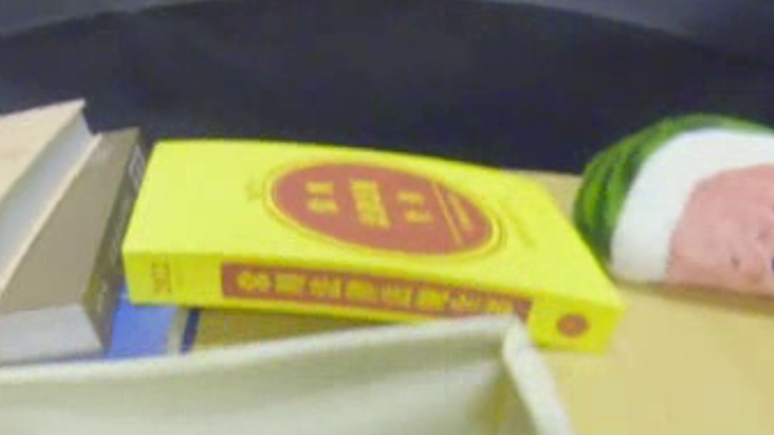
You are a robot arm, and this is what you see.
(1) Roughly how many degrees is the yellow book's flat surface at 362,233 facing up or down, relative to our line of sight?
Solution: up by 59°
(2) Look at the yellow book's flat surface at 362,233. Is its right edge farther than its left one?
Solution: yes
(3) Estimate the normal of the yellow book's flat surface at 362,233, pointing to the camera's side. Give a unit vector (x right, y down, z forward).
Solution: (0.16, -0.86, -0.48)
